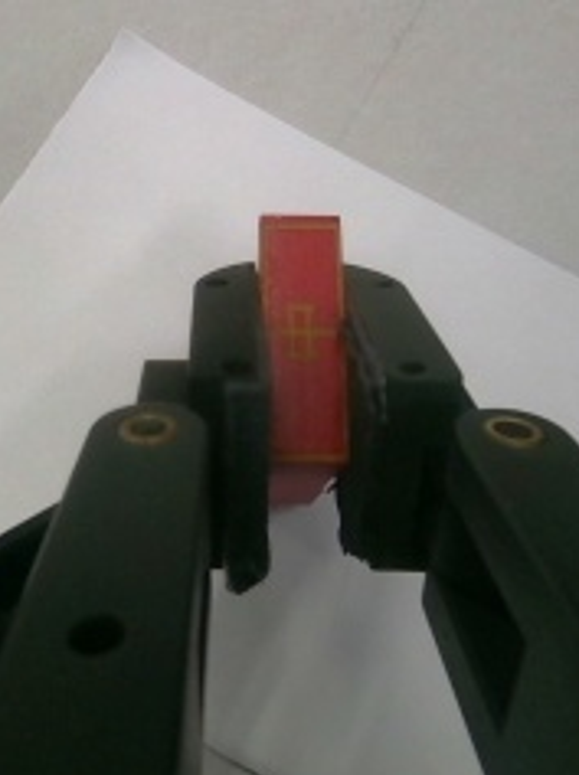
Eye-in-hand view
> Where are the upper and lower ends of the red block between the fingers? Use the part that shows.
[297, 215] and [315, 501]
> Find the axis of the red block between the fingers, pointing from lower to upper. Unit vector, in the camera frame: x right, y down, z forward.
(-0.06, -0.98, 0.21)
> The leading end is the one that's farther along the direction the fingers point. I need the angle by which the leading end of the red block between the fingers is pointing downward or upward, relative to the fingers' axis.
60 deg up
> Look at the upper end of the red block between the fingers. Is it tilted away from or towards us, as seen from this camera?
away
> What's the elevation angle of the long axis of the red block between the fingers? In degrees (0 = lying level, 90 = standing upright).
3 deg
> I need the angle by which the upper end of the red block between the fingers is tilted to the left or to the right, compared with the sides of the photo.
4 deg left
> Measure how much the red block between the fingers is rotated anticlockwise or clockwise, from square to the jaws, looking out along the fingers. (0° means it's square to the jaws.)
3 deg anticlockwise
